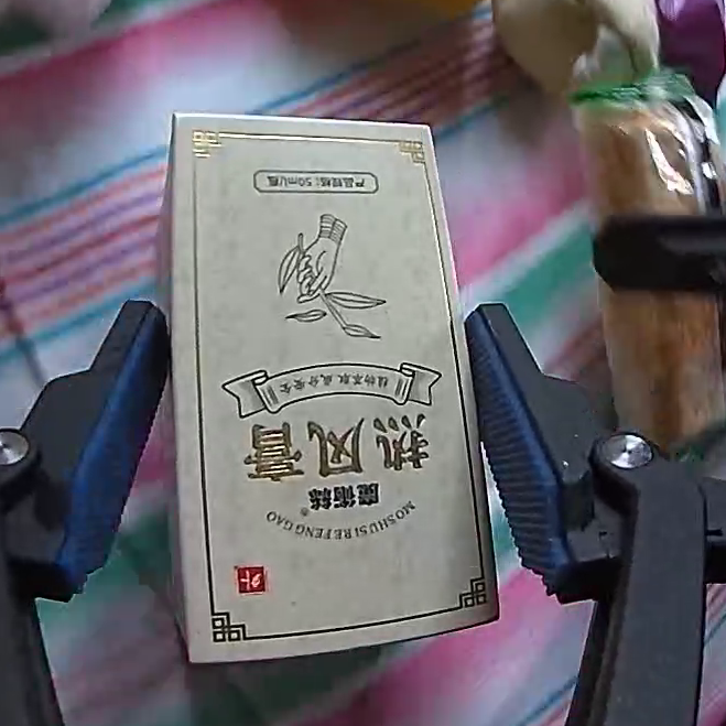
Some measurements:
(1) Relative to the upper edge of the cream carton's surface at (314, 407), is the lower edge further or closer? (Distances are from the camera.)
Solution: closer
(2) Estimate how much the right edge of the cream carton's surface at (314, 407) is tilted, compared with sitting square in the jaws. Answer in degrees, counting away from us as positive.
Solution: 14
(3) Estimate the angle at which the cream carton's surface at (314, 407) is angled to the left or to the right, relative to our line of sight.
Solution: right by 15°
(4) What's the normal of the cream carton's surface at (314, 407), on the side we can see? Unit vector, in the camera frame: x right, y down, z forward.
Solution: (0.32, -0.21, -0.92)
